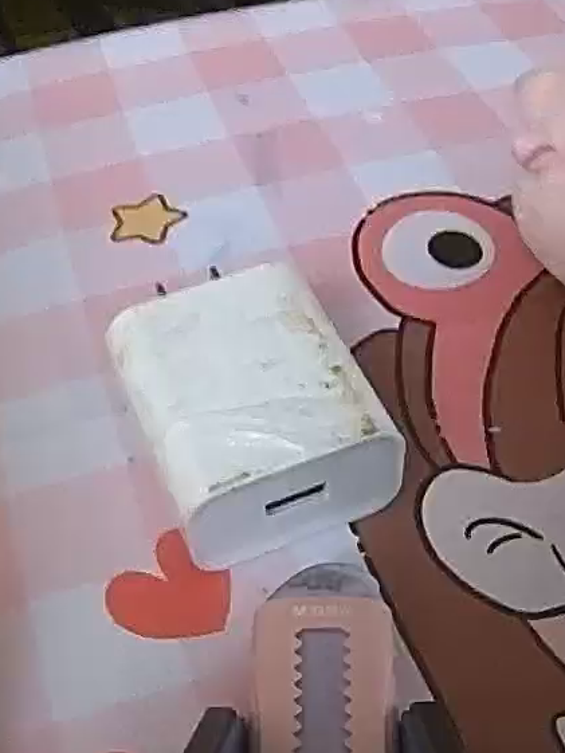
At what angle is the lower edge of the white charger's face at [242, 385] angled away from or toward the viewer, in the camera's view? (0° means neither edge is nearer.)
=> toward by 38 degrees
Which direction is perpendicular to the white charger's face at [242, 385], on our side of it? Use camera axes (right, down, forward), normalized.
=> [-0.07, -0.62, -0.78]
